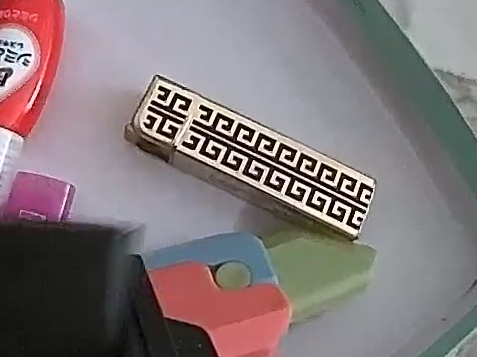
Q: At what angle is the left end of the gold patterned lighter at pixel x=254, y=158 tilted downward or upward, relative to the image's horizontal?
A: Up by 26 degrees
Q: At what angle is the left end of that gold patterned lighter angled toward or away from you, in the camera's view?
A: Toward by 3 degrees
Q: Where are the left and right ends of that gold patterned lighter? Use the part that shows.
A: x=138, y=102 and x=368, y=216
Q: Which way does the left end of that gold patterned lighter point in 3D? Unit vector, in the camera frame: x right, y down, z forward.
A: x=-0.90, y=-0.44, z=-0.05
